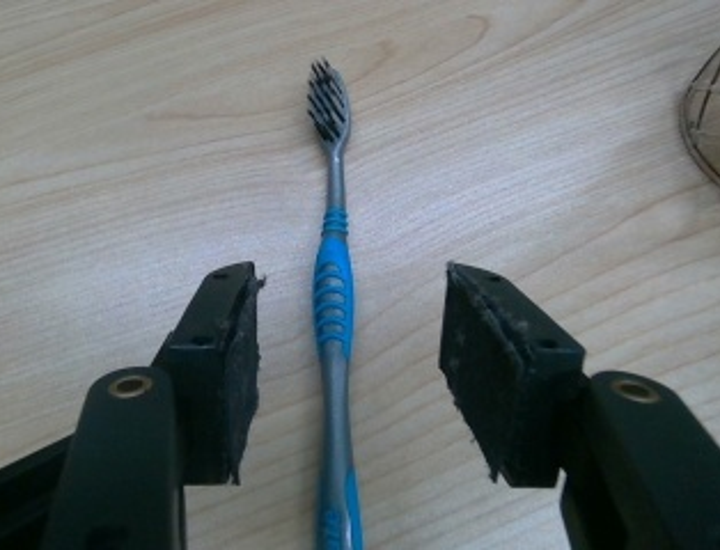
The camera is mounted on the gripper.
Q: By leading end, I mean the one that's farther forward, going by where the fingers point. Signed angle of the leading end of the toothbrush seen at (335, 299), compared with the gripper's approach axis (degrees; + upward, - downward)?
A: 52
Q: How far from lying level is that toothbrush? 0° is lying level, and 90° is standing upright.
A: 2°
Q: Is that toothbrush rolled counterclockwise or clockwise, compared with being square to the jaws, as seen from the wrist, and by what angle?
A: 2° clockwise
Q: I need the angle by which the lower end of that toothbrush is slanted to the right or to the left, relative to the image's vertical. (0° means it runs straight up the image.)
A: 0°
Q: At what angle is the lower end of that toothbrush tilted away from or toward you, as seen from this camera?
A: 23° toward me
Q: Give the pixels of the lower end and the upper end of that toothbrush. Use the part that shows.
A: (334, 549) and (334, 60)
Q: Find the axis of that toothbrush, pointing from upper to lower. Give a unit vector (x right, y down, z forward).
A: (0.02, 0.93, -0.36)
